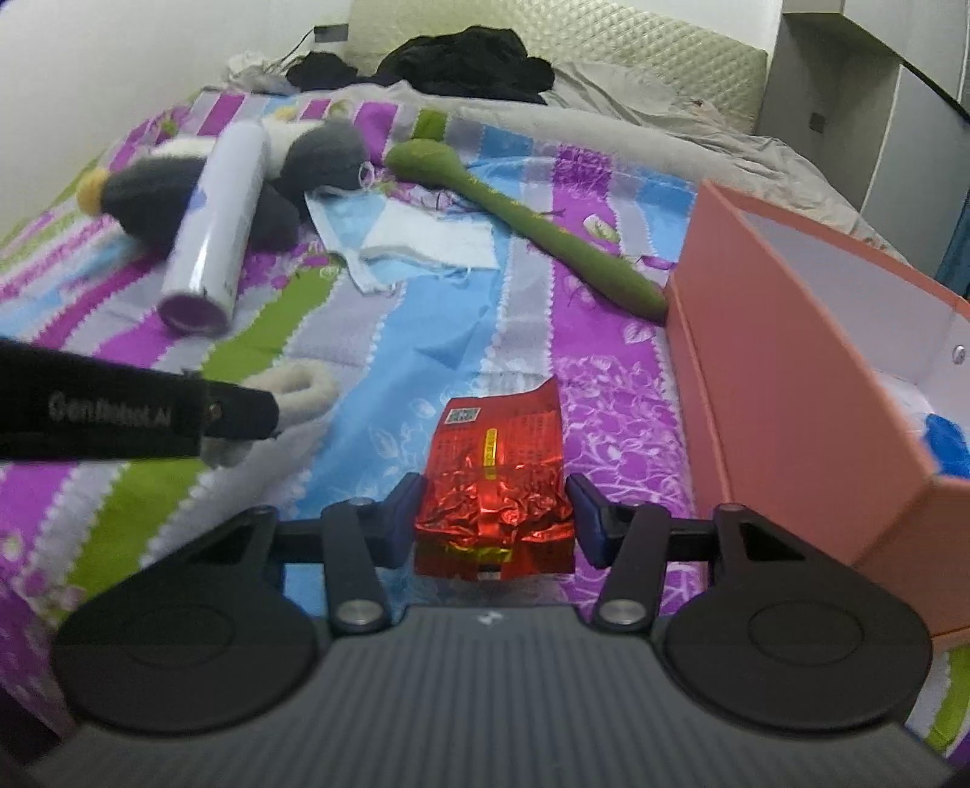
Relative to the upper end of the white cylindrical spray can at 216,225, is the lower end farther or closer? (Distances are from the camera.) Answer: Closer
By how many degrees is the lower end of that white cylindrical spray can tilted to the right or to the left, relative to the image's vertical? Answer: Left by 16°
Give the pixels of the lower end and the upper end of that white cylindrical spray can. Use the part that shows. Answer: 192,333 and 253,120
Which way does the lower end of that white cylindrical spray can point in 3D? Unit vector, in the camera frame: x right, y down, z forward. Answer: [0.14, 0.92, -0.36]
